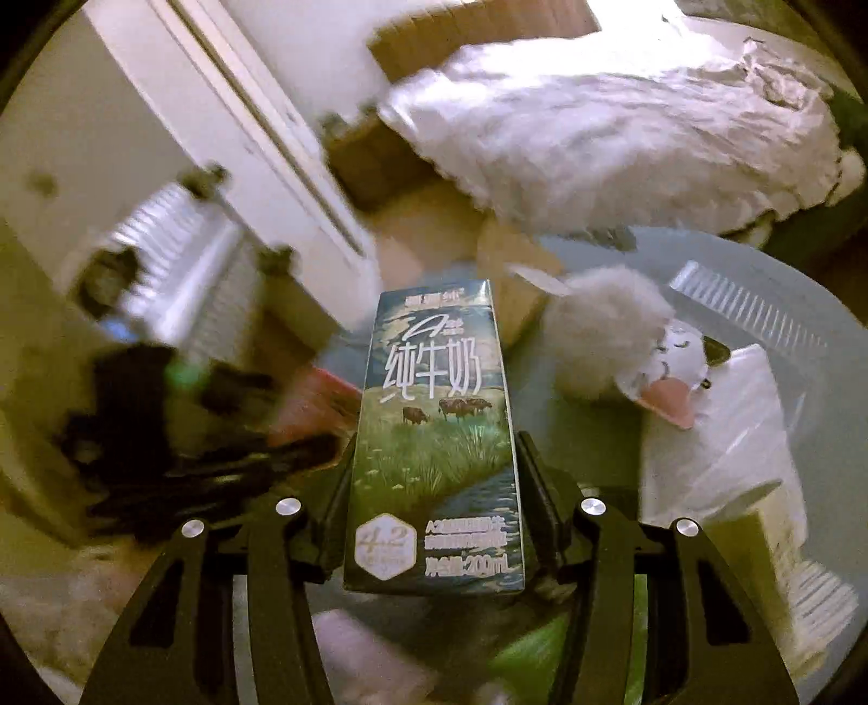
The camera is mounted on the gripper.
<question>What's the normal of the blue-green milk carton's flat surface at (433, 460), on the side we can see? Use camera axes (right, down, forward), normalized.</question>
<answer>(-0.14, -0.67, -0.73)</answer>
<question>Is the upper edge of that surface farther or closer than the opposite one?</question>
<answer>Farther</answer>
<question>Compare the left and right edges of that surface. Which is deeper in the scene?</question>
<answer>Left</answer>
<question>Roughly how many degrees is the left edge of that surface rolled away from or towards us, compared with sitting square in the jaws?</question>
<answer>Away by 8°</answer>
